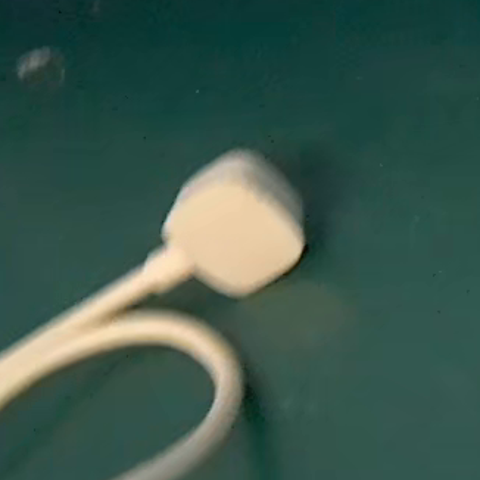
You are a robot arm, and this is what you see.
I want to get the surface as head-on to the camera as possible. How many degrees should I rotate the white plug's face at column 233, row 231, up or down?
turn it 27 deg up
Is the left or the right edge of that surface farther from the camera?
the left edge
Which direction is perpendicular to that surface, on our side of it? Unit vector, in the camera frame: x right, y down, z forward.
x=-0.26, y=0.45, z=-0.86
